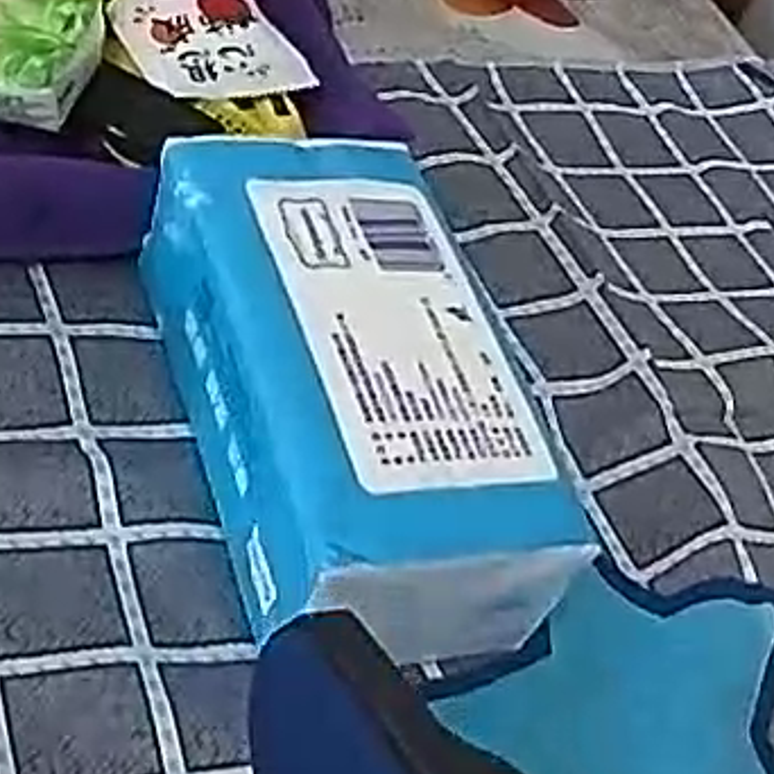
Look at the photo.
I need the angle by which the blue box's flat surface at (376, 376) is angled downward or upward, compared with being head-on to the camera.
up by 43 degrees
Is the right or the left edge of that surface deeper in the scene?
right
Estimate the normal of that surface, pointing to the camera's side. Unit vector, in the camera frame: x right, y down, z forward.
x=0.37, y=-0.64, z=-0.68
